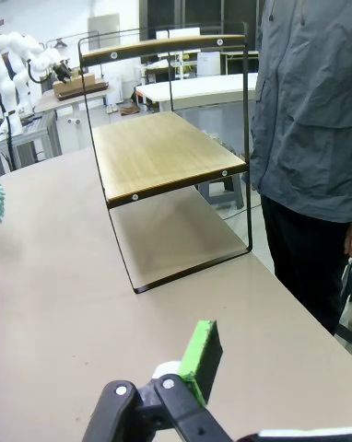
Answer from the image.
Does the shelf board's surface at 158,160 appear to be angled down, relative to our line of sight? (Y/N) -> N
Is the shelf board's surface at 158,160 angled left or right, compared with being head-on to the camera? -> Left
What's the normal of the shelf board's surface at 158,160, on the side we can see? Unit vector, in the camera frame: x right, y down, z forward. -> (-0.14, -0.84, -0.52)
